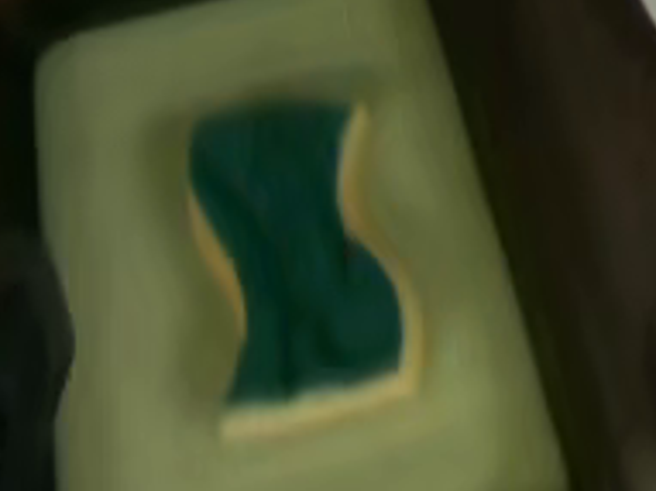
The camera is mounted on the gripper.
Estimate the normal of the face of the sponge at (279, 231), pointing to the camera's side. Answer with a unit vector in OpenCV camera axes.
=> [-0.19, -0.31, -0.93]
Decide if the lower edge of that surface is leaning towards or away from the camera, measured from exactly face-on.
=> towards
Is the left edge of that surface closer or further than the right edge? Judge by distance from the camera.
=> further
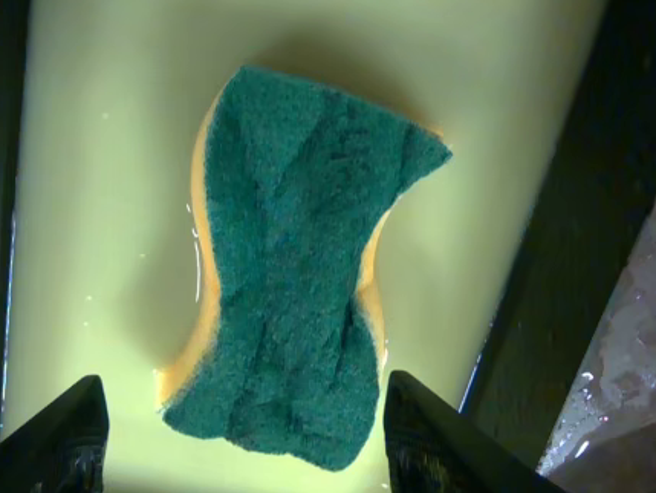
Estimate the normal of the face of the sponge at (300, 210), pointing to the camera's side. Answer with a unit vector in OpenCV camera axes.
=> [0.09, 0.28, -0.96]
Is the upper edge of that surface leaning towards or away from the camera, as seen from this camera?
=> towards
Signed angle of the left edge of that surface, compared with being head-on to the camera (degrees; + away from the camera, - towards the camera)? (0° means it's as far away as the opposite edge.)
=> -2
